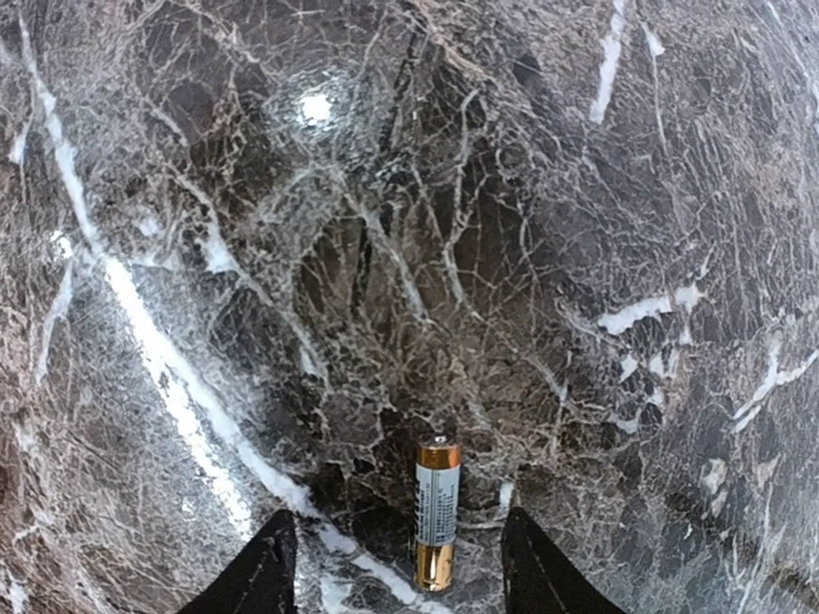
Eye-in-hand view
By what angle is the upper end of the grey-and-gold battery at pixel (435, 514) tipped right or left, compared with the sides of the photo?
2° right
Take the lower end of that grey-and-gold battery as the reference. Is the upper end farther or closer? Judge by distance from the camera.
closer
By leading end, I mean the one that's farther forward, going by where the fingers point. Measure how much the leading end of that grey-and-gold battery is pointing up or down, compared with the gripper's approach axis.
70° up
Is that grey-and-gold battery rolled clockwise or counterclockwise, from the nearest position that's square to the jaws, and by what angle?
0°
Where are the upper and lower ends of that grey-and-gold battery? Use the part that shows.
(438, 436) and (432, 591)
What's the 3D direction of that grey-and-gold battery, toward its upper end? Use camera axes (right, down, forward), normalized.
(0.00, -1.00, -0.09)
